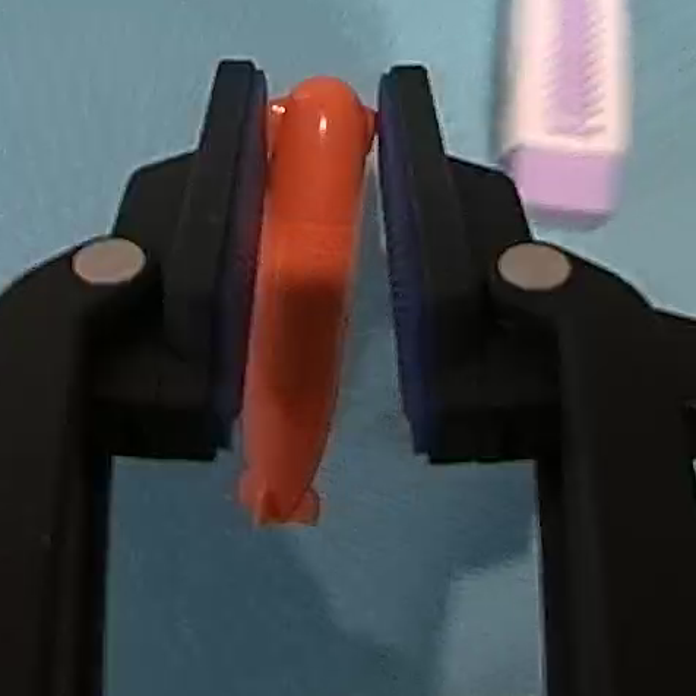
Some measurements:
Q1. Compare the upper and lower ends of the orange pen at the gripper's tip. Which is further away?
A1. lower

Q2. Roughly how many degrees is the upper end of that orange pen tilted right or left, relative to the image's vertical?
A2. 6 degrees right

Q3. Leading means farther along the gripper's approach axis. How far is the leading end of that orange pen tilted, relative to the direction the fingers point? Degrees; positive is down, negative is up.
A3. -57

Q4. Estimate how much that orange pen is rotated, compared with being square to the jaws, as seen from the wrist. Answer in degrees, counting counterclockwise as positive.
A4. -7

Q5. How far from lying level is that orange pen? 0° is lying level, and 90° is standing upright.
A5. 23 degrees

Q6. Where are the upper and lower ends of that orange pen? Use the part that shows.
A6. 328,77 and 279,524

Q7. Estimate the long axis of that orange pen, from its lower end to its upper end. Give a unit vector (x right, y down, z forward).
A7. [0.10, -0.97, -0.22]

